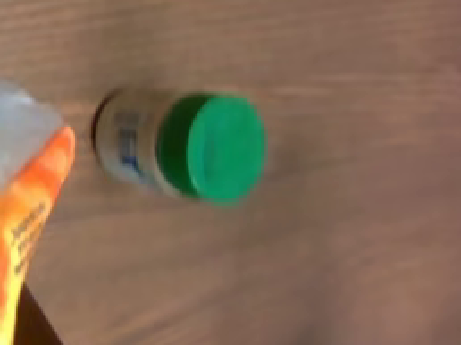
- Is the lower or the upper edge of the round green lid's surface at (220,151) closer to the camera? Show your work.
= Normal (right, down, forward): x=0.76, y=0.16, z=-0.63
Result: Upper
